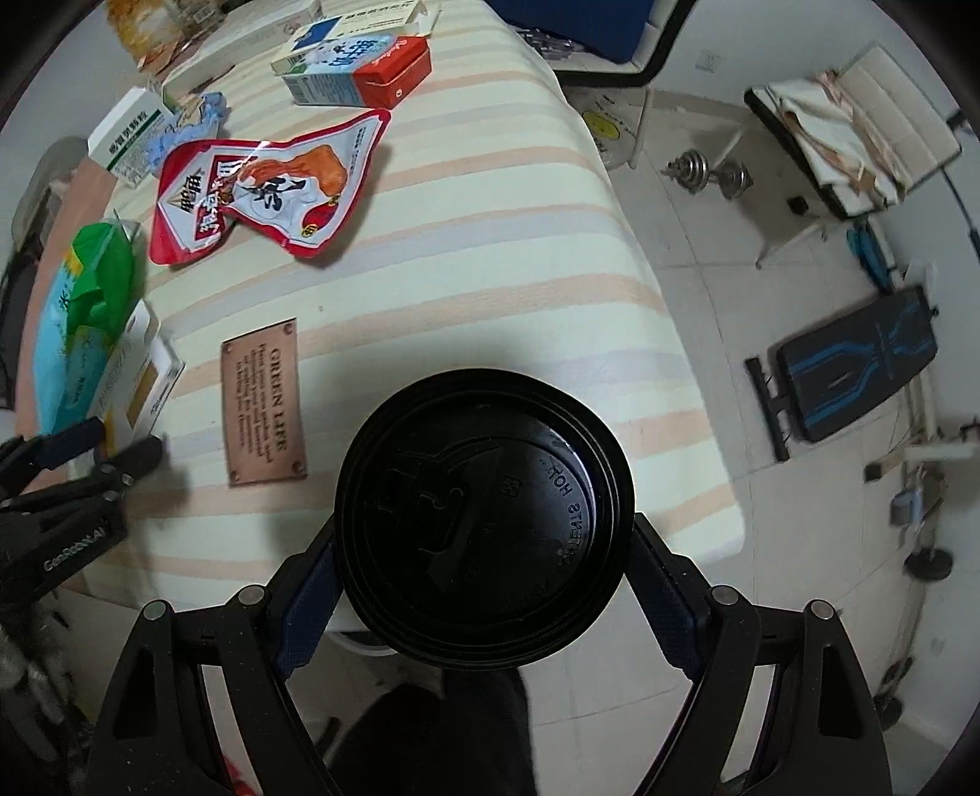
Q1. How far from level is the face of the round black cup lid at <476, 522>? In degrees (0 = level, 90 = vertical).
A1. 2 degrees

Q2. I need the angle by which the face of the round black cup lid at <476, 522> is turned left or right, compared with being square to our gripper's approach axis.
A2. 0 degrees

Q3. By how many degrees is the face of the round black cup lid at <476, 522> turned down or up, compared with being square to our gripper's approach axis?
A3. 19 degrees up

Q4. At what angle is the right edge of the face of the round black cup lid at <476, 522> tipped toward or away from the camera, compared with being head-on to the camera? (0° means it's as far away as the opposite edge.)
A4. 2 degrees toward

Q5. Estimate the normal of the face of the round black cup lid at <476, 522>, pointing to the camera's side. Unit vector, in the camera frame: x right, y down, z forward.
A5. (0.00, -0.13, -0.99)

